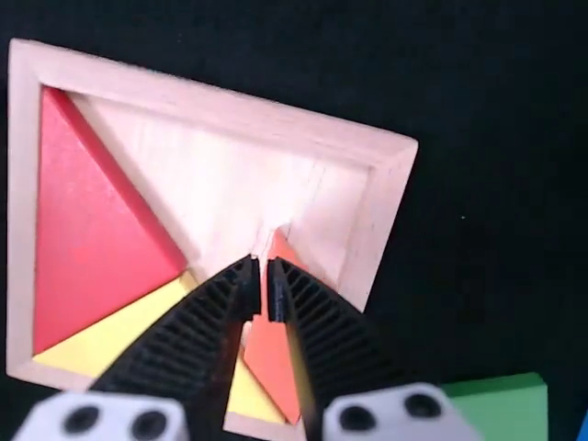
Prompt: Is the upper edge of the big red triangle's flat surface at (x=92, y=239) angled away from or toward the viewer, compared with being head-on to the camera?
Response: Toward.

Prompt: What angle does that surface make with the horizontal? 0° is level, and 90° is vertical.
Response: 2 degrees.

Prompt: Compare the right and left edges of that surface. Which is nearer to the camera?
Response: Right.

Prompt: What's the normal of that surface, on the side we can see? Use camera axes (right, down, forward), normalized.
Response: (-0.08, 0.27, -0.96)

